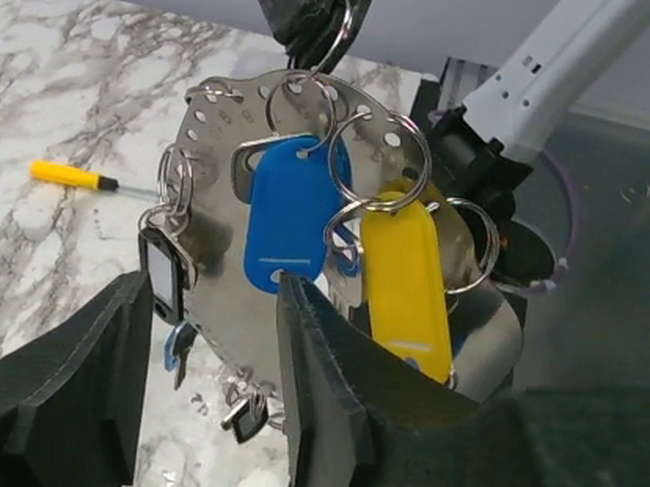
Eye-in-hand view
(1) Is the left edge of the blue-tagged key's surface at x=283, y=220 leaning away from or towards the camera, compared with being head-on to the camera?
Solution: away from the camera
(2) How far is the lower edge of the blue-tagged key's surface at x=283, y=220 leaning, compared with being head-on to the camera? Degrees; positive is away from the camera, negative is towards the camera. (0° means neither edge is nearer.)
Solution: 22
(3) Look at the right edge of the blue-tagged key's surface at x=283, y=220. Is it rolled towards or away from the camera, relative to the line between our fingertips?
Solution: towards the camera
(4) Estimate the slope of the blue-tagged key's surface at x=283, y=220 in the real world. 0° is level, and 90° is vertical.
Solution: 63°
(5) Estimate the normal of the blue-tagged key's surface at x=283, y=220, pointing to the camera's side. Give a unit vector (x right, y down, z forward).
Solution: (-0.08, 0.41, -0.91)
